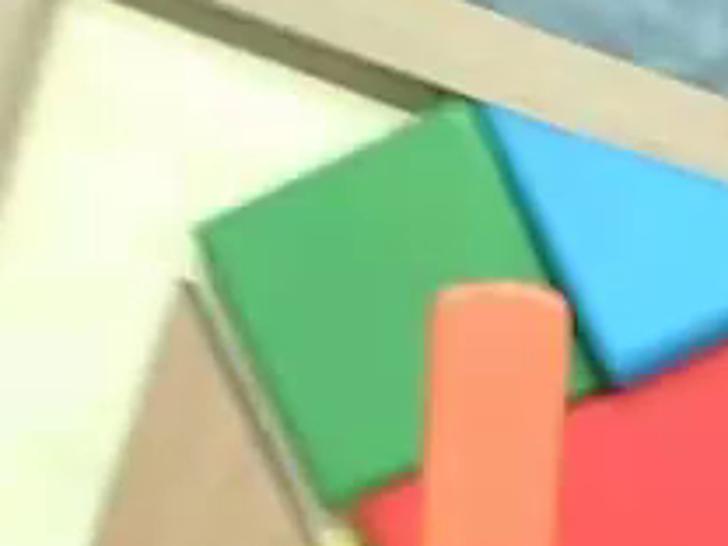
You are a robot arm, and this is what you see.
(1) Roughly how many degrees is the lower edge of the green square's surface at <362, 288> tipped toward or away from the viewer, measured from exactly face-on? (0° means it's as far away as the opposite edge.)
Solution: Toward by 4 degrees.
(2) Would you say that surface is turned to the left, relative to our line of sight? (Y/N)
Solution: Y
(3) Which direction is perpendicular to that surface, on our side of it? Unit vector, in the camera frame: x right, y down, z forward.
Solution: x=-0.17, y=-0.07, z=-0.98
